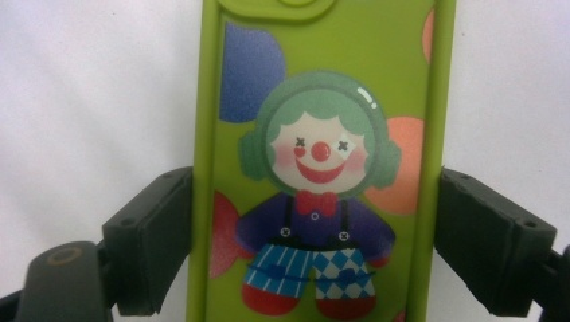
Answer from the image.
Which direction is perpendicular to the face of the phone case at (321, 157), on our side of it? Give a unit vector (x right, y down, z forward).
[0.00, 0.04, -1.00]

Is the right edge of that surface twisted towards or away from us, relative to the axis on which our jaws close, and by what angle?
towards by 1 degree

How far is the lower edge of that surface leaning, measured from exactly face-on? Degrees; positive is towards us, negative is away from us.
-2

